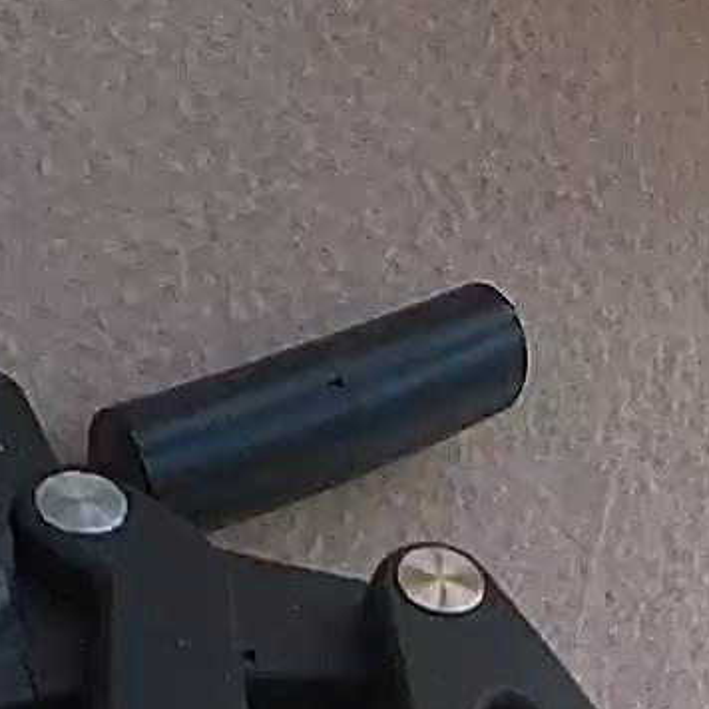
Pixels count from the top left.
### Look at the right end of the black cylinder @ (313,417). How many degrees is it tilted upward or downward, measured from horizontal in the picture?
Upward by 20°.

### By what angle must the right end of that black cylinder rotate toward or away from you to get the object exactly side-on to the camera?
Turn it toward me by 31°.

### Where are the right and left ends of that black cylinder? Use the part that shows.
(523,330) and (95,488)

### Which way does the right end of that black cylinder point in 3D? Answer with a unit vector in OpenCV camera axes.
(0.81, -0.25, 0.53)

